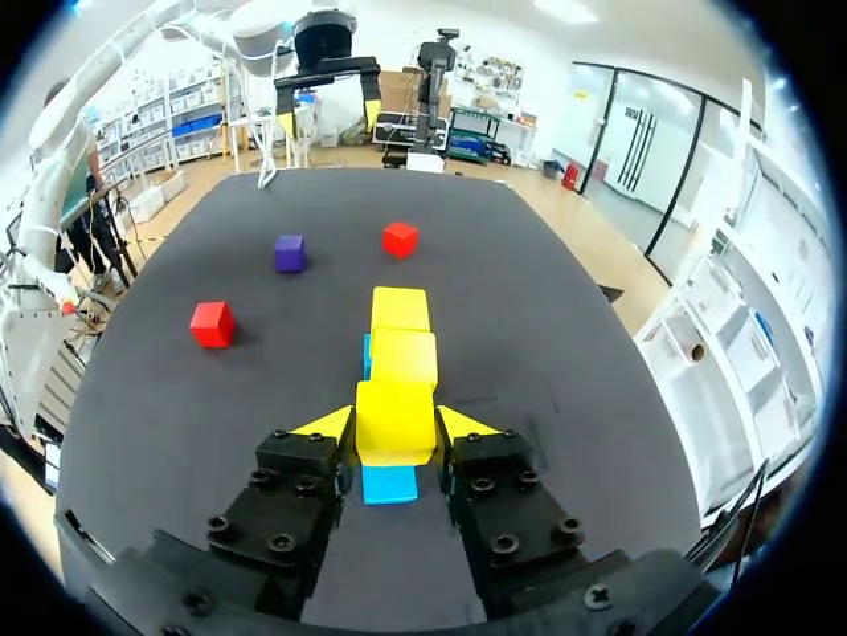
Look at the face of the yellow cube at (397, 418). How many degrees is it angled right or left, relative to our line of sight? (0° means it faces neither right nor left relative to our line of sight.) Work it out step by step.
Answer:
Normal (right, down, forward): (0.11, -0.72, -0.69)
Result: 3 degrees right
